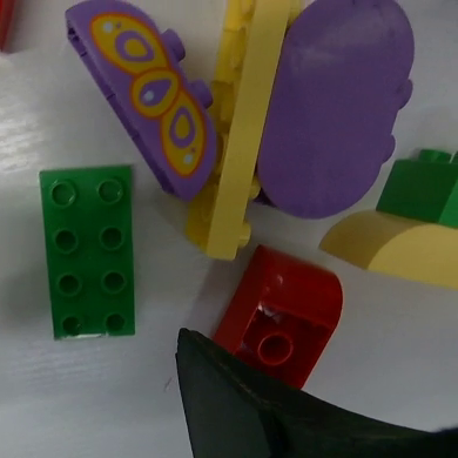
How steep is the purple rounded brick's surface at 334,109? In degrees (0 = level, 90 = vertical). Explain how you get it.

Normal (right, down, forward): [0.31, 0.18, -0.93]
Up: [0.31, 0.19, -0.93]
Result: 0 degrees

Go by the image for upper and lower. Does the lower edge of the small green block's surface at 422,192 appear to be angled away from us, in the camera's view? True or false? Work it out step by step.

Normal (right, down, forward): [-0.86, -0.25, -0.45]
Result: false

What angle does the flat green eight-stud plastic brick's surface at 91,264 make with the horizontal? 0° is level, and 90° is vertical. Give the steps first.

Normal (right, down, forward): [0.32, 0.18, -0.93]
Up: [0.31, 0.19, -0.93]
Result: 1 degree

